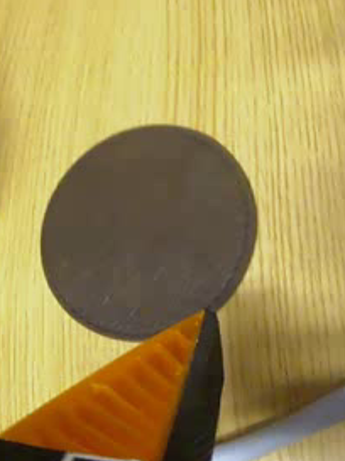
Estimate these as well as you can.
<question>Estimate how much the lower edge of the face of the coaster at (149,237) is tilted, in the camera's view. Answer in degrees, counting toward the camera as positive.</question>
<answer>13</answer>
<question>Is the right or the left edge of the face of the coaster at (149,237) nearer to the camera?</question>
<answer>The right edge</answer>
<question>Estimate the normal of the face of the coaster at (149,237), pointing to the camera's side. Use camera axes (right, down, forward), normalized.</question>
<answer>x=-0.45, y=-0.20, z=-0.87</answer>
